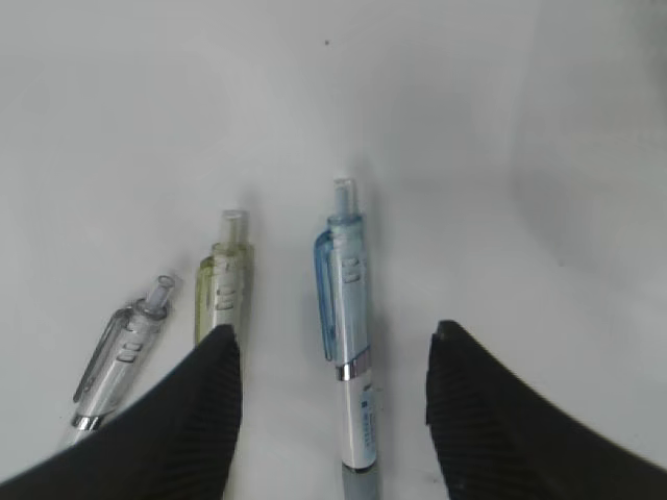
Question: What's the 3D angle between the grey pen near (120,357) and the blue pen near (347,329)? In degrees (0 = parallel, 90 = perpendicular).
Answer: 36 degrees

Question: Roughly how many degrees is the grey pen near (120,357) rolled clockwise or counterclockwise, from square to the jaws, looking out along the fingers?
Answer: 32 degrees CW

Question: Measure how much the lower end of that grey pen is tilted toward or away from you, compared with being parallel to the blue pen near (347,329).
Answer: 15 degrees away

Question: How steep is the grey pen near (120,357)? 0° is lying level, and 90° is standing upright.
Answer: 3 degrees

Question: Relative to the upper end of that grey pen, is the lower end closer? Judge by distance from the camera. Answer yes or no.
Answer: No

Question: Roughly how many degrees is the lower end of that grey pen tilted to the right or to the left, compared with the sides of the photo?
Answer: 30 degrees left

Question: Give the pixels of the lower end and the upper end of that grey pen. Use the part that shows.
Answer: (68,450) and (167,275)

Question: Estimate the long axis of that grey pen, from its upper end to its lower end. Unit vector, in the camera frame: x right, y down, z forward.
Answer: x=-0.52, y=0.82, z=0.23

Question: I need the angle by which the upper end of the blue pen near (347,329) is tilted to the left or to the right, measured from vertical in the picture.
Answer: 5 degrees left

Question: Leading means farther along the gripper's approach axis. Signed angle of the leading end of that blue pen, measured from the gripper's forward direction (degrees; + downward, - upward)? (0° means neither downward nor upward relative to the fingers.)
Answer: -75

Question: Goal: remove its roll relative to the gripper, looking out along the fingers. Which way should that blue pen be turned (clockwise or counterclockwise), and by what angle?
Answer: Turn it 5 degrees CW

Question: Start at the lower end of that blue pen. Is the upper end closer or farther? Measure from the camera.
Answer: Closer

